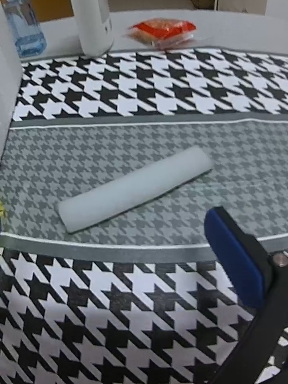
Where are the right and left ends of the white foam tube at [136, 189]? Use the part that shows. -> [208, 152] and [62, 221]
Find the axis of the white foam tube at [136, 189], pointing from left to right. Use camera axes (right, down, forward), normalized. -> [0.89, -0.42, 0.20]
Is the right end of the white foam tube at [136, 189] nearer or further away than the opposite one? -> further away
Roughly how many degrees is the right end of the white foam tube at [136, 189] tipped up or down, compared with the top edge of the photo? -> up by 25 deg
